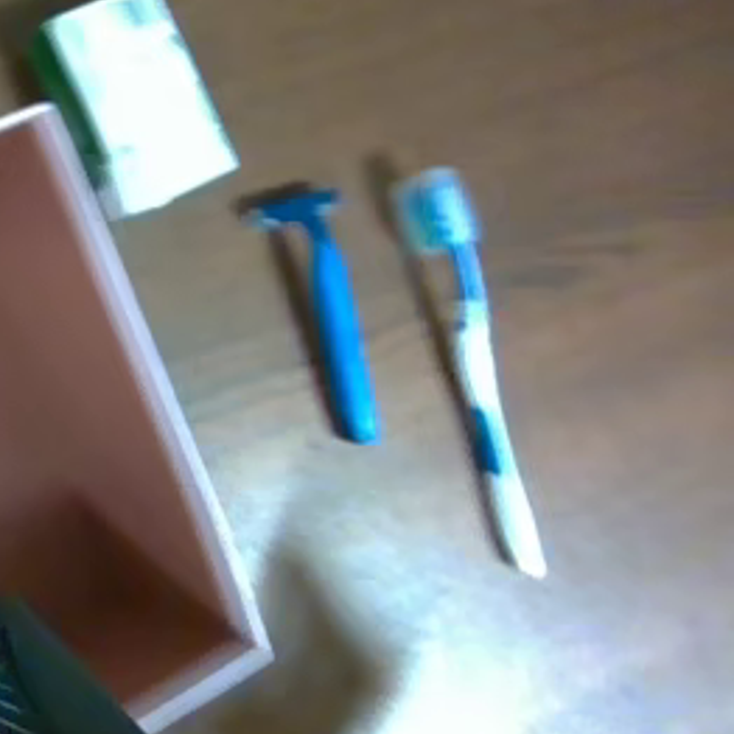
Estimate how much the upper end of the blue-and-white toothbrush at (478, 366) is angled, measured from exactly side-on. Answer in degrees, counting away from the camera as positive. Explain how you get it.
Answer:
Ends: upper (438, 168); lower (520, 576)
Axis, lower to upper (right, down, forward): [-0.17, -0.96, -0.24]
Result: -15
